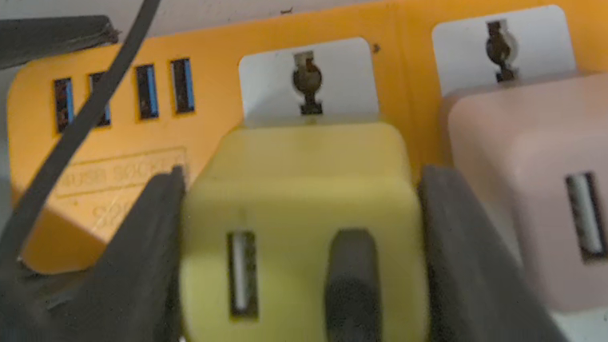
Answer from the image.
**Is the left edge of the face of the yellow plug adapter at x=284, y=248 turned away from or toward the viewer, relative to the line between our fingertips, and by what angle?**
Away by 4 degrees

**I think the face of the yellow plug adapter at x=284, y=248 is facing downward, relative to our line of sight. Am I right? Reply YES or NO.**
YES

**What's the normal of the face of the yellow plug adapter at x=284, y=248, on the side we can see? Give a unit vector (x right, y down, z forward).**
(0.01, 0.27, -0.96)

